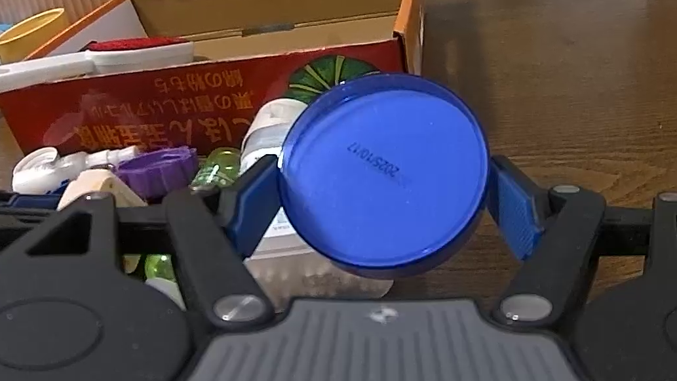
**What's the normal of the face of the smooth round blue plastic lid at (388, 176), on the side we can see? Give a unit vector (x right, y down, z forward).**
[-0.17, -0.43, -0.89]

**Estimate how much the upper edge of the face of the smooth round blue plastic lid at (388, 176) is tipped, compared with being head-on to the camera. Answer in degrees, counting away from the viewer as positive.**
27

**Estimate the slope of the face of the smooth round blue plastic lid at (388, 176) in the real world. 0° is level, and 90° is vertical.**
24°

